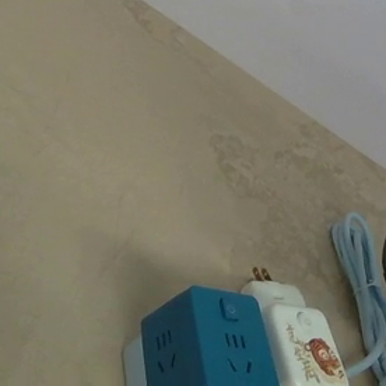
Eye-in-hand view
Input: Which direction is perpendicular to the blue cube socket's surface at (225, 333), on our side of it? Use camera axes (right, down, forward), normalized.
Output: (0.57, -0.49, -0.66)
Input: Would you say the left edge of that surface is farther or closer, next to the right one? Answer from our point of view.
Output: closer
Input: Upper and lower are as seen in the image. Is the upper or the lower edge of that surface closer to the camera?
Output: lower
